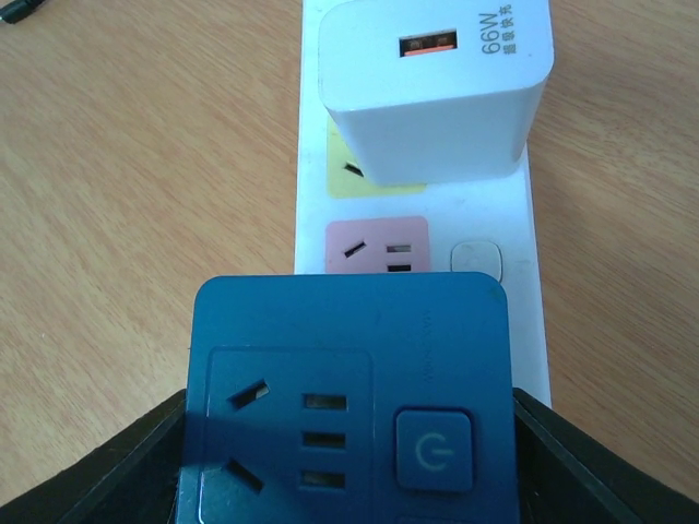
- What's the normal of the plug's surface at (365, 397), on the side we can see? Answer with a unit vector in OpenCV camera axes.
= x=-0.14, y=-0.22, z=-0.97
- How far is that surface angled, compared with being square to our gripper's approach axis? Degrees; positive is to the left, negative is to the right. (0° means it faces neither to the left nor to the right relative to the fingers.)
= 10
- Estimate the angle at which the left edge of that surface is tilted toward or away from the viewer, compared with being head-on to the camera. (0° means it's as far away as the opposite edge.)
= Away from the viewer by 6°
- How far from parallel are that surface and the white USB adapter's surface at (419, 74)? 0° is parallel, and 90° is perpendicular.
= 6°
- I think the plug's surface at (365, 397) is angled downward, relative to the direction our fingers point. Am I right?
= No
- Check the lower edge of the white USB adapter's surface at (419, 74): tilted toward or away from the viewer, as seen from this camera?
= Toward the viewer
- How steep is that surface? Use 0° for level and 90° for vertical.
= 3°
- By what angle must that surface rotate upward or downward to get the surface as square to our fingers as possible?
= Turn it downward by 36°
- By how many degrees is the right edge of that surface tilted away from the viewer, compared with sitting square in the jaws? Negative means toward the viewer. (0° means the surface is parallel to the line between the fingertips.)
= -12
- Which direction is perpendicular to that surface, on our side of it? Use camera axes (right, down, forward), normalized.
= x=-0.22, y=-0.16, z=-0.96
